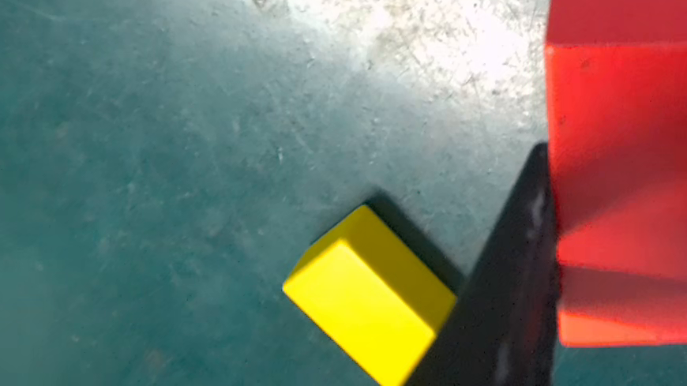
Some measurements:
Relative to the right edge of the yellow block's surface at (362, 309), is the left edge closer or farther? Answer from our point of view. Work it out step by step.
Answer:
Normal (right, down, forward): x=-0.43, y=0.57, z=-0.70
Result: farther
